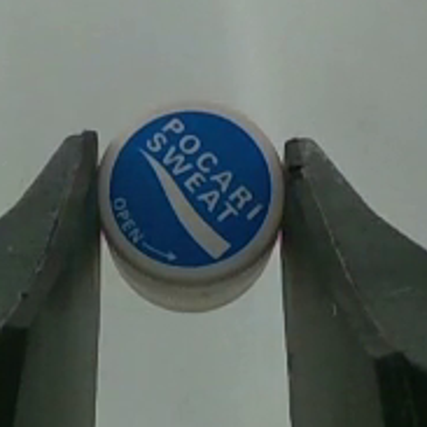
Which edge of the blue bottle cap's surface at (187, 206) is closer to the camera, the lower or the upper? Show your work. Normal (right, down, forward): [0.01, -0.25, -0.97]
Result: The lower edge.
